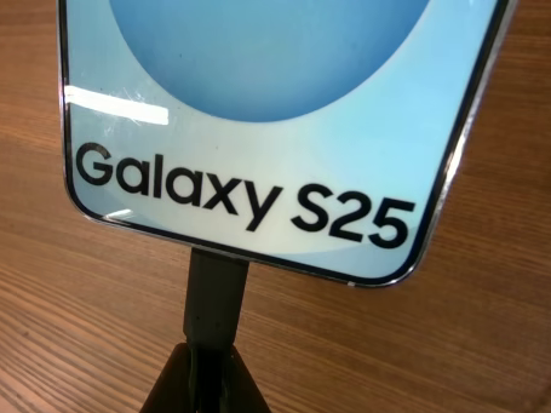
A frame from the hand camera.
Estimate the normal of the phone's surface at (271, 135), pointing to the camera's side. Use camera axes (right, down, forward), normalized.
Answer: (-0.11, 0.25, -0.96)
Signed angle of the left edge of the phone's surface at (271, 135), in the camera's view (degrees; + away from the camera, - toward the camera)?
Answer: 7
